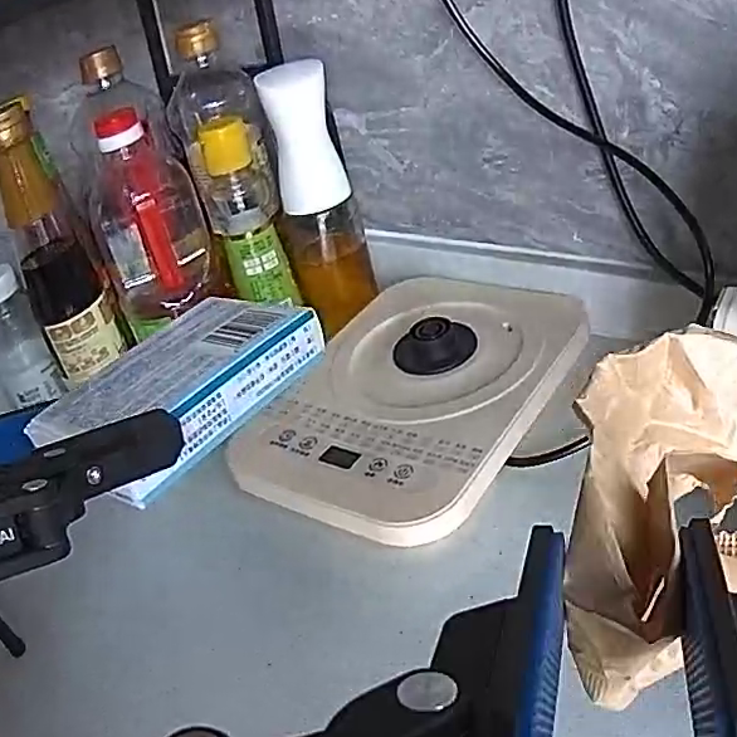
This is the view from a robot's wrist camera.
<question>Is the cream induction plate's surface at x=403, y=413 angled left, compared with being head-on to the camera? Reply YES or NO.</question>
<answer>YES</answer>
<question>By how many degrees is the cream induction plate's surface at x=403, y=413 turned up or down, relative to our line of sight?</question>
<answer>51 degrees up</answer>
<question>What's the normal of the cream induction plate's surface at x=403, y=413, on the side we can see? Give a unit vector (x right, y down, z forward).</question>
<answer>x=-0.26, y=-0.79, z=-0.55</answer>
